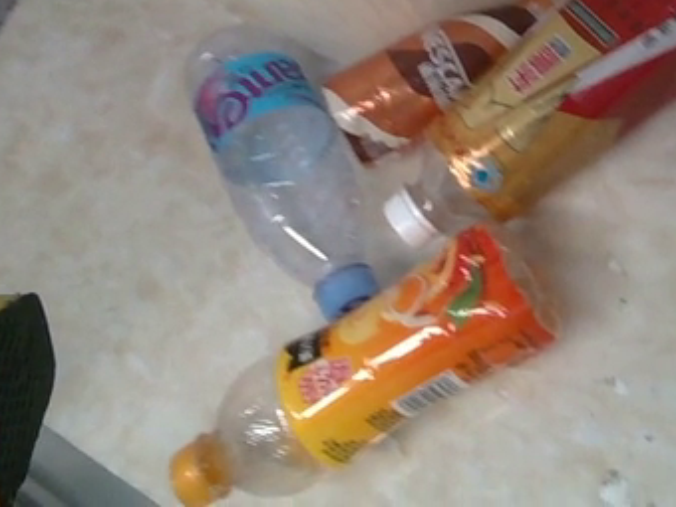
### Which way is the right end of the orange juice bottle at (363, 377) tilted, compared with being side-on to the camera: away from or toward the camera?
Toward

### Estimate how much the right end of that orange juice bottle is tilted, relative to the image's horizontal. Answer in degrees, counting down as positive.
-31

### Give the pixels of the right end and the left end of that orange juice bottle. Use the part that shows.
(532, 275) and (175, 490)

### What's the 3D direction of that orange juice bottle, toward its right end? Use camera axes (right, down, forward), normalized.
x=0.78, y=-0.49, z=-0.39

